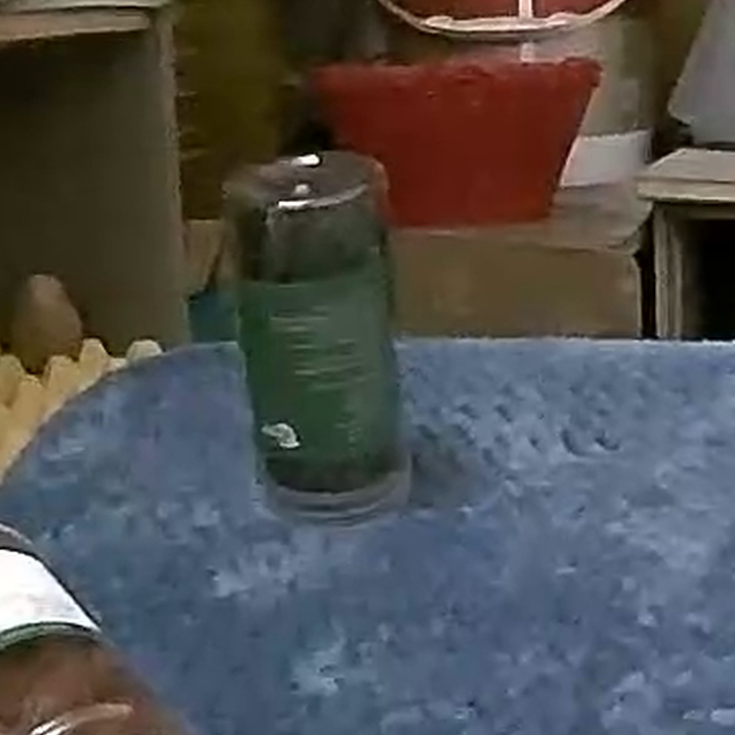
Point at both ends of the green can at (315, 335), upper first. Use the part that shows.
(293, 156) and (339, 514)
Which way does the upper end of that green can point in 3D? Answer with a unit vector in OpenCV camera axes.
[-0.11, -0.91, -0.41]
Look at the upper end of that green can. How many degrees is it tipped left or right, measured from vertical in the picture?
7 deg left
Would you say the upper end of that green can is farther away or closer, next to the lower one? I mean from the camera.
closer
